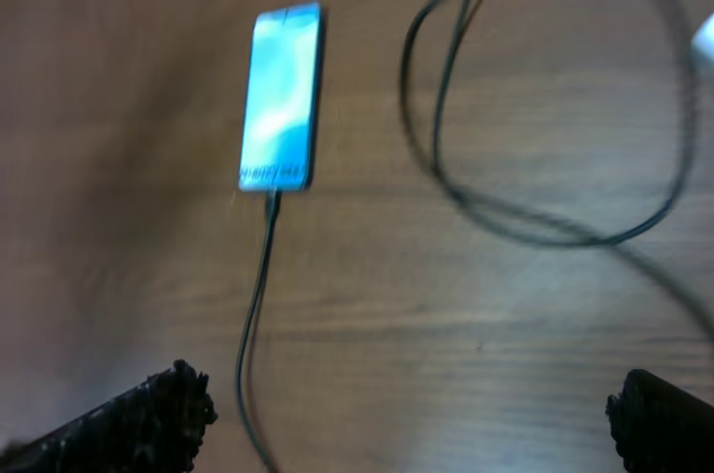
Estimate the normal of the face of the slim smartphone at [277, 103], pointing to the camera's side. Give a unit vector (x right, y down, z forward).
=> x=-0.51, y=-0.08, z=-0.85
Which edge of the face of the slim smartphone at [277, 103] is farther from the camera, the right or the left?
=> Left.
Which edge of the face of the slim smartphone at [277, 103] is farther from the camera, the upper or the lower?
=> Upper.
